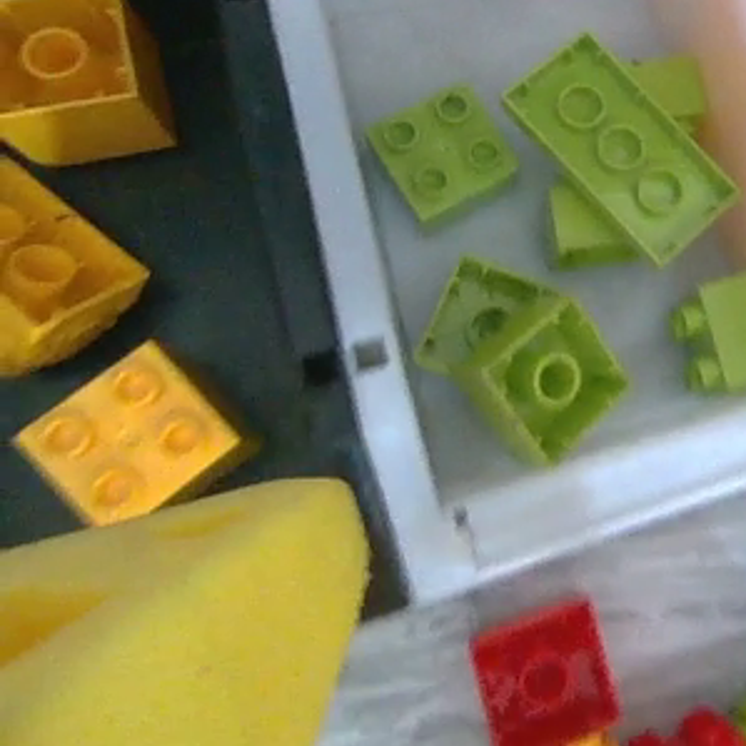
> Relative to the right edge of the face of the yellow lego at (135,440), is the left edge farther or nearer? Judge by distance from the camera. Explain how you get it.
Normal (right, down, forward): [-0.10, -0.10, -0.99]
Result: Farther
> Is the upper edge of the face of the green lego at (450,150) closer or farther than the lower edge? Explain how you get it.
Normal (right, down, forward): [-0.08, -0.13, -0.99]
Result: Farther
